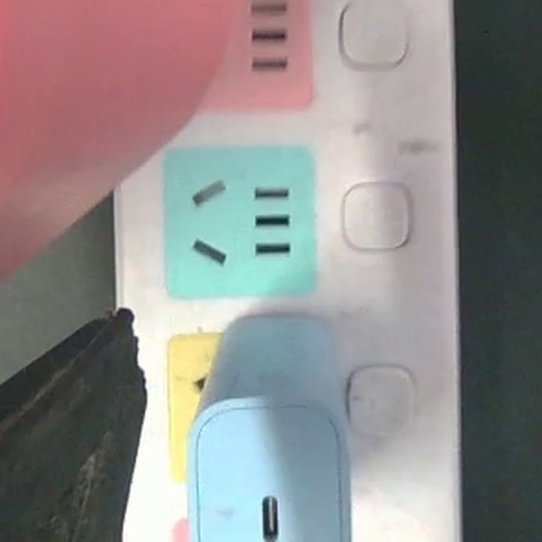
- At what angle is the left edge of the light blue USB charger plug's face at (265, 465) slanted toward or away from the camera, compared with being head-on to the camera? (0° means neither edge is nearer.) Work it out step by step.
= Normal (right, down, forward): x=-0.04, y=0.24, z=-0.97
Result: 3° away from the camera
